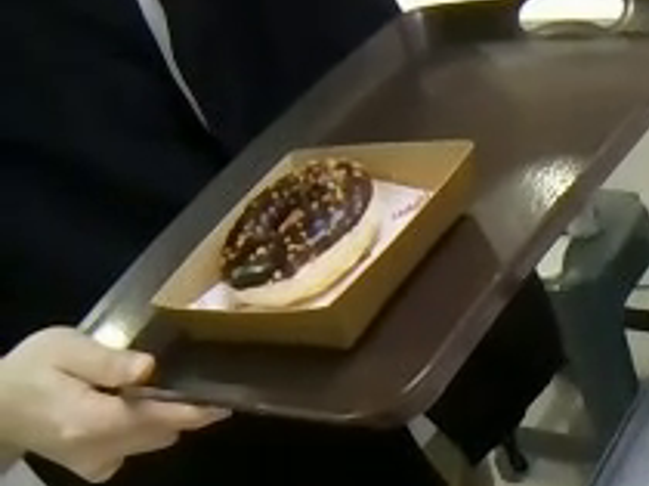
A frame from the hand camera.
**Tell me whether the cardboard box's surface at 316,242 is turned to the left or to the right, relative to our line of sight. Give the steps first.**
Normal (right, down, forward): (-0.41, -0.77, -0.49)
Result: Left

